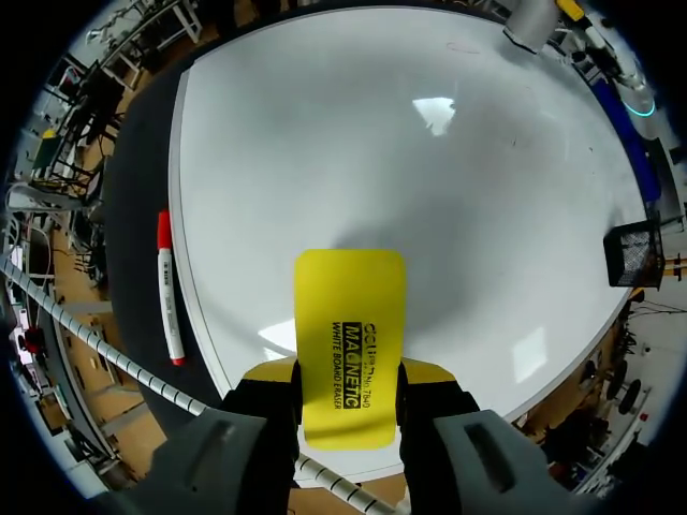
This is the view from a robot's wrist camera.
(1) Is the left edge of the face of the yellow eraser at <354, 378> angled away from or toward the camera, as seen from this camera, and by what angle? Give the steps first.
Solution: Normal (right, down, forward): (0.02, -0.09, -1.00)
Result: toward by 4 degrees
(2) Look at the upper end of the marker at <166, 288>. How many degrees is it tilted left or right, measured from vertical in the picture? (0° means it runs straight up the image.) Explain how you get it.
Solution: Ends: upper <166, 210>; lower <179, 365>
Result: left by 5 degrees
